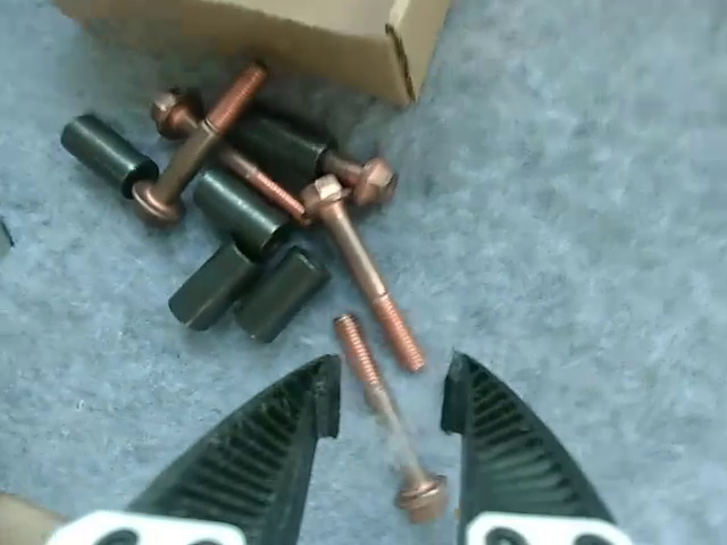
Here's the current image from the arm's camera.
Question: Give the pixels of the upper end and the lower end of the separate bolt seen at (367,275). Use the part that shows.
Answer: (314,181) and (420,369)

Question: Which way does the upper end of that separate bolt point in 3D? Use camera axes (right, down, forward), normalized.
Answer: x=-0.49, y=-0.87, z=0.02

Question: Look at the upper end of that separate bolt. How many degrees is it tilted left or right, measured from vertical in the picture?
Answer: left by 29 degrees

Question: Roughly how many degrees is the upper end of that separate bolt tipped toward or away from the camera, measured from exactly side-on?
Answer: away from the camera by 1 degree

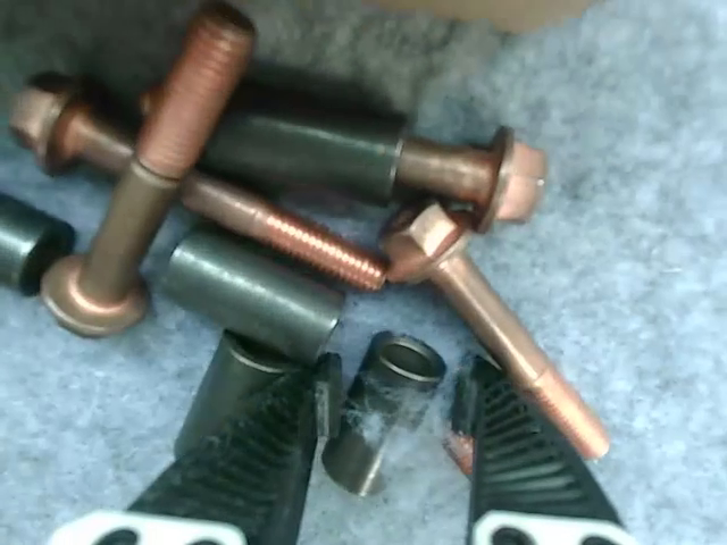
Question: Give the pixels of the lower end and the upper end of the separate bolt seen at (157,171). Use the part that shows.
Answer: (79,334) and (234,9)

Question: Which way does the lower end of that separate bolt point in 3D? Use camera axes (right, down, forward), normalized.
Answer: x=-0.55, y=0.68, z=0.48

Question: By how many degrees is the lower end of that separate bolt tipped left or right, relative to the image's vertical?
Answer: left by 25 degrees

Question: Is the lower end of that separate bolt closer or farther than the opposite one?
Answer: farther

